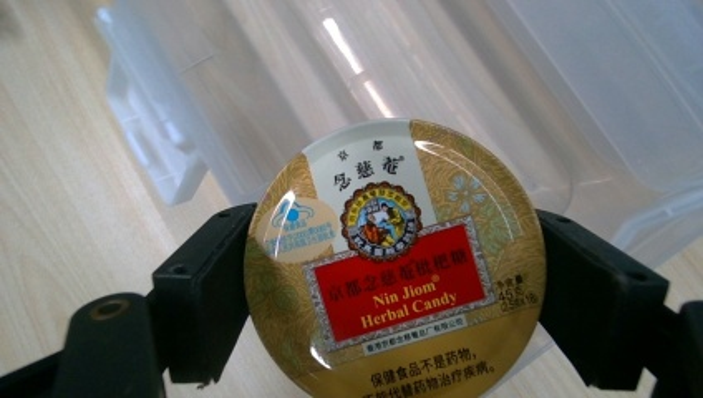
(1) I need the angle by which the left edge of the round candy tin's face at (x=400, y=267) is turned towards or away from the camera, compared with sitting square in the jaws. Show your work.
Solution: Normal (right, down, forward): x=-0.01, y=-0.02, z=-1.00
Line between the fingertips: x=1.00, y=0.01, z=0.01
Result: 1 degree away from the camera.
